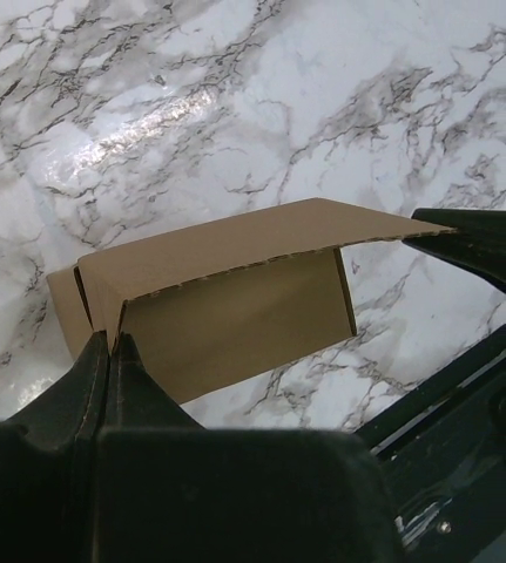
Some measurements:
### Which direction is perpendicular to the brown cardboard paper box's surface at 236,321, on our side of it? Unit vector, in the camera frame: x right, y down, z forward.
[0.51, 0.07, -0.86]

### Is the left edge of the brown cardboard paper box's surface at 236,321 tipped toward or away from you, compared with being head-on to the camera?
Toward.

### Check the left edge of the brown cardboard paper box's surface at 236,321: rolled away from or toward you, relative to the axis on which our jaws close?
Toward.

